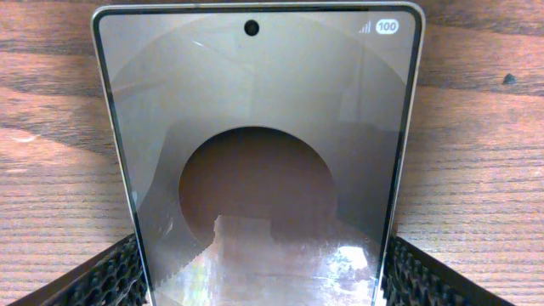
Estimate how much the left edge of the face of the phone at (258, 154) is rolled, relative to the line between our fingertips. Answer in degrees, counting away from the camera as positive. 0
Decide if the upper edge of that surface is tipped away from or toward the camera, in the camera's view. toward
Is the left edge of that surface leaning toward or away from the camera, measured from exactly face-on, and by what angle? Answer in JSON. {"direction": "away", "degrees": 4}
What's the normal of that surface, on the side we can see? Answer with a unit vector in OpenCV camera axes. x=-0.01, y=0.37, z=-0.93
